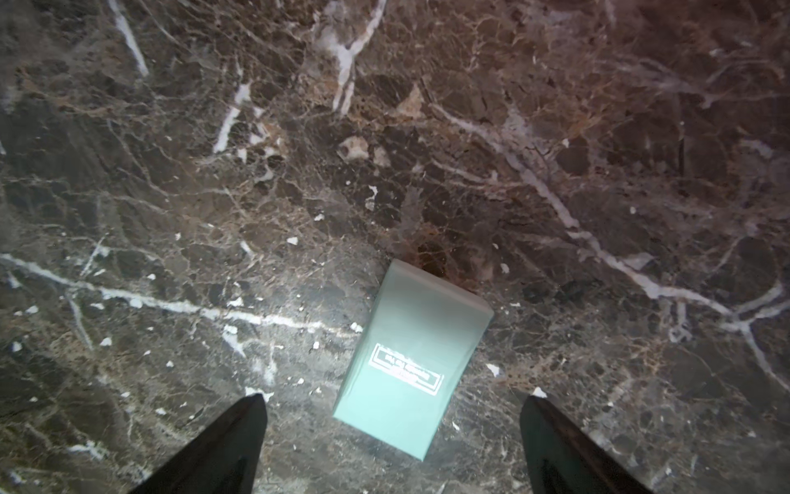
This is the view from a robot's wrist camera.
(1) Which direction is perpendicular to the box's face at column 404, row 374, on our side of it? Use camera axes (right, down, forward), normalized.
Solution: [-0.10, 0.13, -0.99]
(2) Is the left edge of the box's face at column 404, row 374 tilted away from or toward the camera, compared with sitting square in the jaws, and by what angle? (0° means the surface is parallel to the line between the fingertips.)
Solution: away from the camera by 6°
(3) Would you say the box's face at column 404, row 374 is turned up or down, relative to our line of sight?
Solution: down
